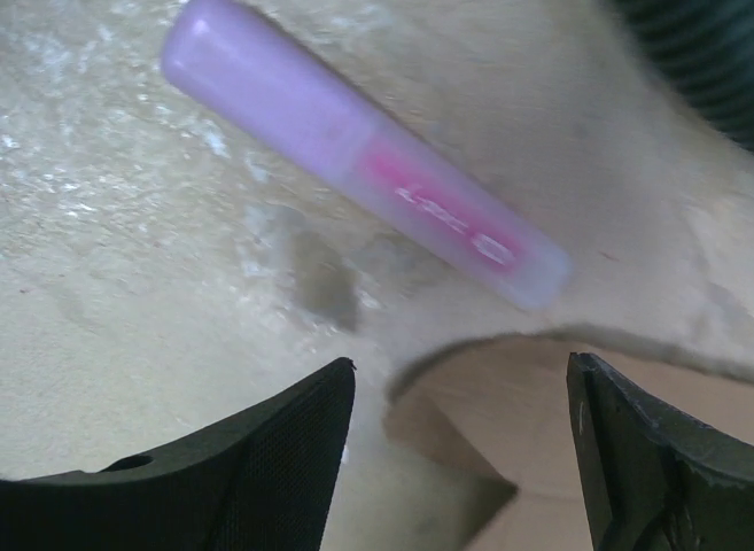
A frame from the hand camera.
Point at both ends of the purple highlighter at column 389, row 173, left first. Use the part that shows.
column 177, row 18 and column 556, row 295
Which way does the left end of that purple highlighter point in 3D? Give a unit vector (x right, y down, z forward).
[-0.82, -0.51, -0.26]
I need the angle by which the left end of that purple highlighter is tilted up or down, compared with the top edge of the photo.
up by 36 deg
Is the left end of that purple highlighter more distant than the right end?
nope
